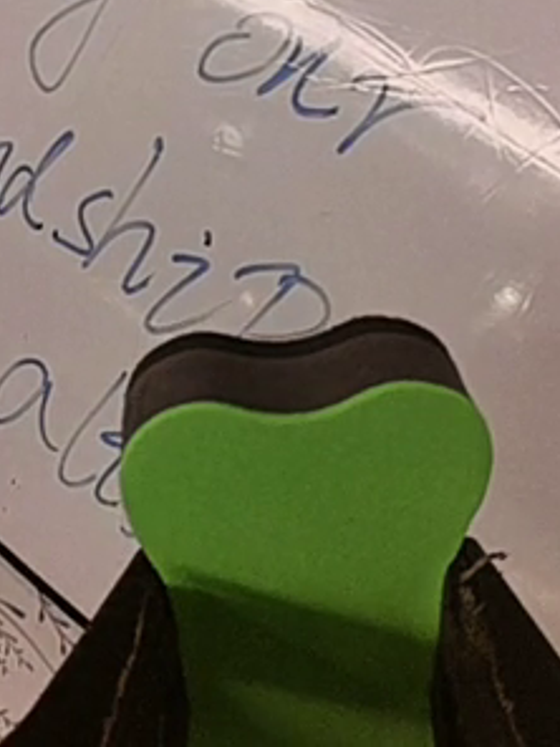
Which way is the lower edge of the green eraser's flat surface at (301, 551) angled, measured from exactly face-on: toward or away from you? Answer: Away from me
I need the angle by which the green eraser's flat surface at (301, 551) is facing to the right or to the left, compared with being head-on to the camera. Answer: To the right by 4°
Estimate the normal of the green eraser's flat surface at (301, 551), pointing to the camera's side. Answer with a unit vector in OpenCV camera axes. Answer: x=0.04, y=0.38, z=-0.92
